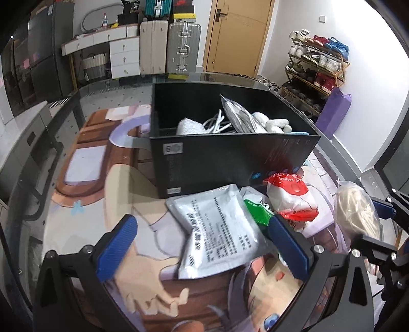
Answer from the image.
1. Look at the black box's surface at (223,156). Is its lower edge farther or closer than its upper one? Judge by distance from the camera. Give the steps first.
Normal (right, down, forward): [0.25, 0.72, -0.65]
Result: Farther
